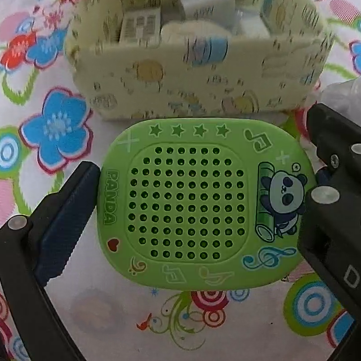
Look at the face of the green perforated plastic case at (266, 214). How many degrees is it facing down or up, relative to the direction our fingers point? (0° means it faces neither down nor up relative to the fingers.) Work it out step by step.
Normal (right, down, forward): x=-0.11, y=-0.17, z=-0.98
Fingers: x=0.07, y=-0.56, z=0.82
Result: 44 deg up

